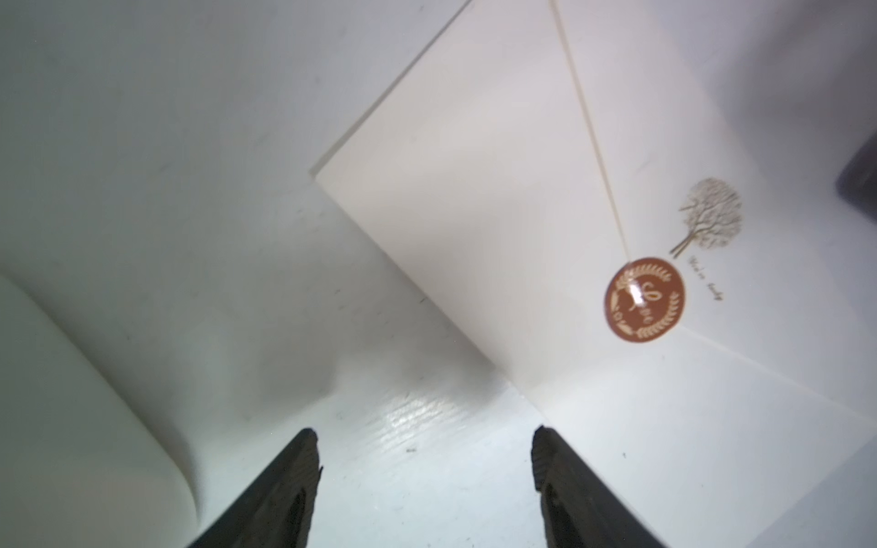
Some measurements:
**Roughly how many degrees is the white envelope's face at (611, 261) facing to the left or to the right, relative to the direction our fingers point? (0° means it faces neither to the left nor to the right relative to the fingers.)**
Right by 2 degrees.

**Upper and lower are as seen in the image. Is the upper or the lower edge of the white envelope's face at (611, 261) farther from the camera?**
Lower.

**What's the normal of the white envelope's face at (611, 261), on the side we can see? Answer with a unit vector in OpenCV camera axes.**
[0.05, 0.20, -0.98]

